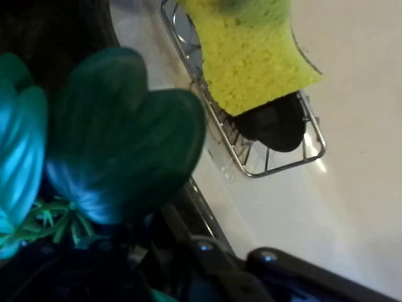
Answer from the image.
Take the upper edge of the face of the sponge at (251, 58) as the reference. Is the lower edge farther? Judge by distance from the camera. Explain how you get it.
Normal (right, down, forward): [-0.21, 0.45, -0.87]
Result: yes
